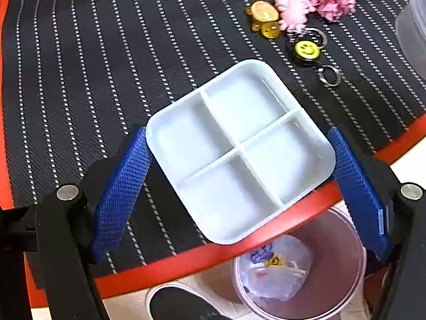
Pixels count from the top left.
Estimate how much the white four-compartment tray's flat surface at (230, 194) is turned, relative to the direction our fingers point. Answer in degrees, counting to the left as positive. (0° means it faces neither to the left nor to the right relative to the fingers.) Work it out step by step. Normal (right, down, forward): x=-0.01, y=-0.13, z=-0.99
Fingers: x=0.07, y=-0.58, z=0.82
Result: -5
